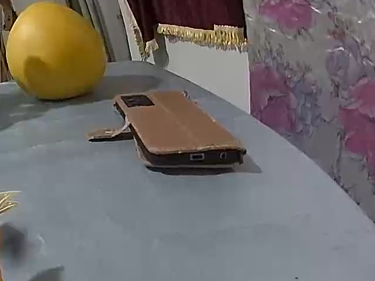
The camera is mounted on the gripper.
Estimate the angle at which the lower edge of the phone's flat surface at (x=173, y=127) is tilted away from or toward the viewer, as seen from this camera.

Toward by 70 deg.

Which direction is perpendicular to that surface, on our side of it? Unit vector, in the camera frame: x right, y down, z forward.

[0.01, -0.93, -0.38]

